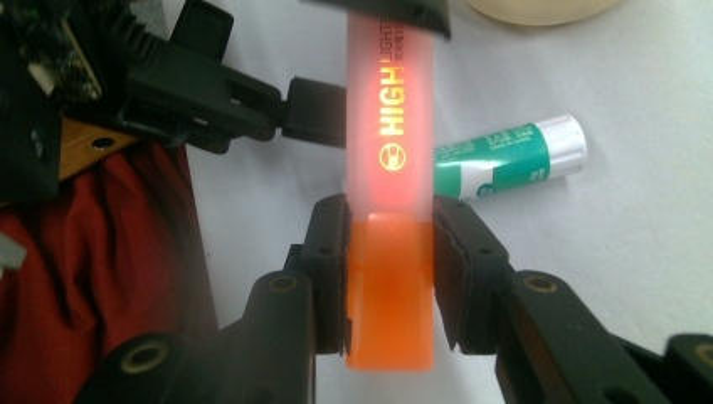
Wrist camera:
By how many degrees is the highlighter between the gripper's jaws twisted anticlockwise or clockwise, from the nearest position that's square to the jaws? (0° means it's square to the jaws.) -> 0°.
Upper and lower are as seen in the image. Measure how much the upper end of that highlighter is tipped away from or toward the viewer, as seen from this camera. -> Away by 7°.
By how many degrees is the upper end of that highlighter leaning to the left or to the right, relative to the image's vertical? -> 0°.
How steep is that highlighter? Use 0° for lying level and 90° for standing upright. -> 5°.
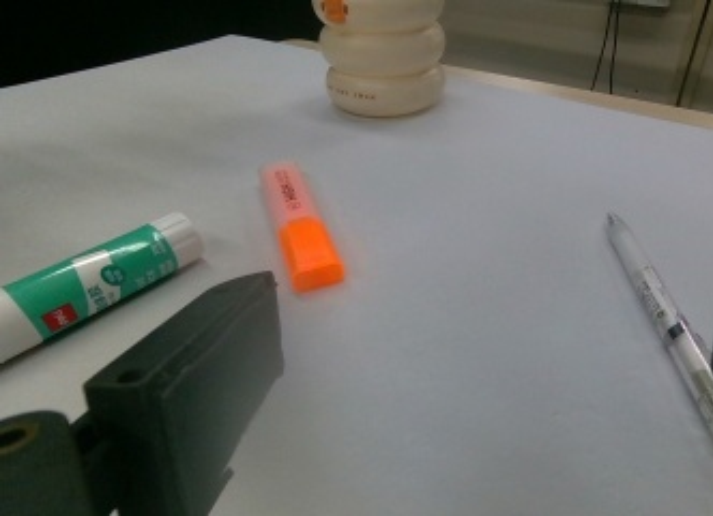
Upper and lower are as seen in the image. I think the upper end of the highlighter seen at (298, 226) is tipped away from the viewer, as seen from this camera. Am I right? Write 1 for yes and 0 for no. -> 1
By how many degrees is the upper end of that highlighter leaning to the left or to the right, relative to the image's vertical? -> Left by 21°.
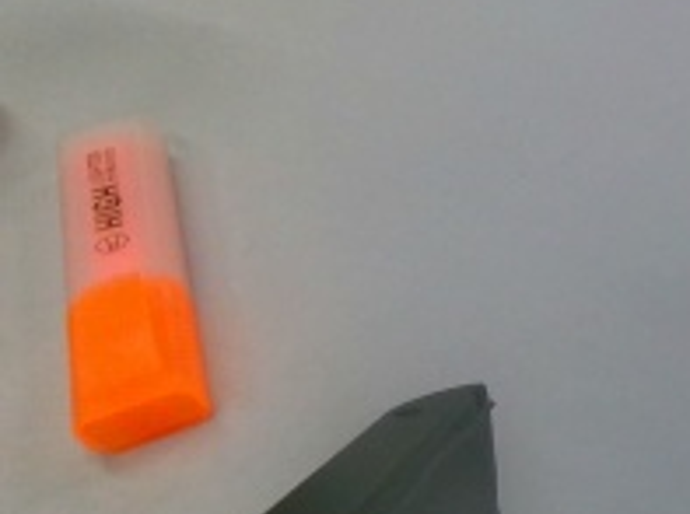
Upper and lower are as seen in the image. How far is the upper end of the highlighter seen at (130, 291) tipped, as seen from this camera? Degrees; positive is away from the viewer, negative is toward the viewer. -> 53
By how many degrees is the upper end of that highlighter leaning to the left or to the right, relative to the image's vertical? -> Left by 8°.
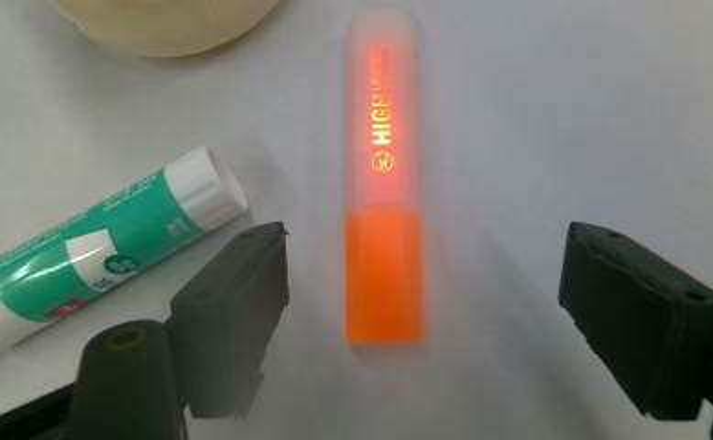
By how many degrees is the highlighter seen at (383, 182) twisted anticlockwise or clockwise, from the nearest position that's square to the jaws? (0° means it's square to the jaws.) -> Anticlockwise by 1°.
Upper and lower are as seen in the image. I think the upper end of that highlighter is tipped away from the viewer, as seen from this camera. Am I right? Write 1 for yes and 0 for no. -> 1
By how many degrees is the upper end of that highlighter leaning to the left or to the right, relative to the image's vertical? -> Left by 1°.
